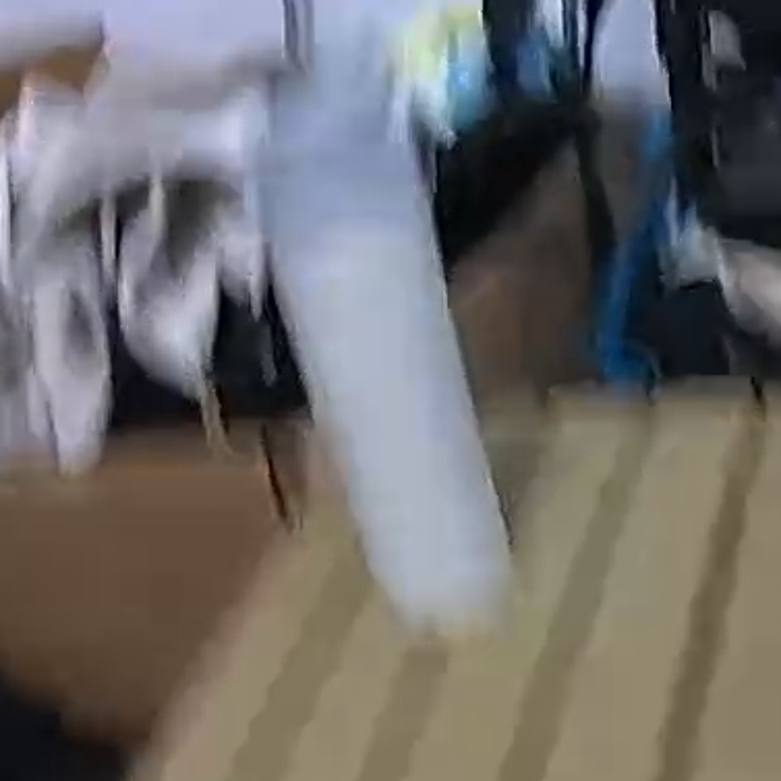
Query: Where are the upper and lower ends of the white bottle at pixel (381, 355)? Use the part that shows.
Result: (321, 76) and (460, 631)
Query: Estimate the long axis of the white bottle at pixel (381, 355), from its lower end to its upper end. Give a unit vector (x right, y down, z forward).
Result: (-0.24, -0.85, -0.48)
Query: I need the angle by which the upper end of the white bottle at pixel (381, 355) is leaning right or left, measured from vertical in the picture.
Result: Left by 14 degrees
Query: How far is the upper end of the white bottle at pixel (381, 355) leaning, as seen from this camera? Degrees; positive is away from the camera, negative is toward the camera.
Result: -28
